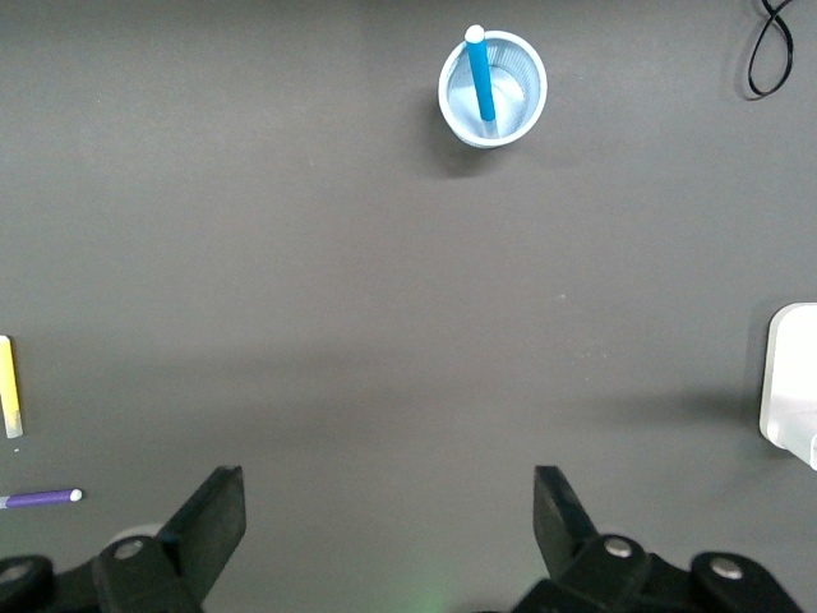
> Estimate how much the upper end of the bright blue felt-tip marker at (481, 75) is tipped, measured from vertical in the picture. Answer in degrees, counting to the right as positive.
-10
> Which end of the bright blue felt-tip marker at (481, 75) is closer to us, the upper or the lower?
the upper end
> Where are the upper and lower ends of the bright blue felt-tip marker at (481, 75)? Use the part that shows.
(473, 25) and (489, 121)
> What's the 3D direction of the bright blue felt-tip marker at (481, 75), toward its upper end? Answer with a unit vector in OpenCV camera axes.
x=-0.26, y=-0.32, z=-0.91
